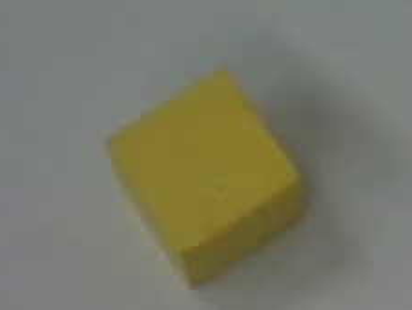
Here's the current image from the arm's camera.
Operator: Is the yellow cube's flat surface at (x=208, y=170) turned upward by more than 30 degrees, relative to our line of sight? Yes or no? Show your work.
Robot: Normal (right, down, forward): x=-0.04, y=-0.28, z=-0.96
Result: no
